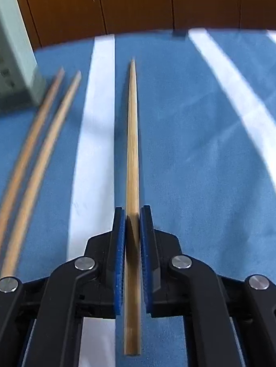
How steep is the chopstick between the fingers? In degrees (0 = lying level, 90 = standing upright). 3 degrees
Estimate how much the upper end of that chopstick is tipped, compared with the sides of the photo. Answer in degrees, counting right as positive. 0
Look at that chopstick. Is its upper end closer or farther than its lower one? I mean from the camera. farther
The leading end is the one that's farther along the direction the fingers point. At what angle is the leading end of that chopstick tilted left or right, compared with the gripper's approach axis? 0 degrees
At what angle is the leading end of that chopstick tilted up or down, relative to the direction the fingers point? up by 31 degrees
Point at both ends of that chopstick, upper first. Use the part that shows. (132, 59) and (133, 355)
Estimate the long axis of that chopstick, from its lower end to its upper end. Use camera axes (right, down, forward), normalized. (-0.01, -0.79, 0.61)
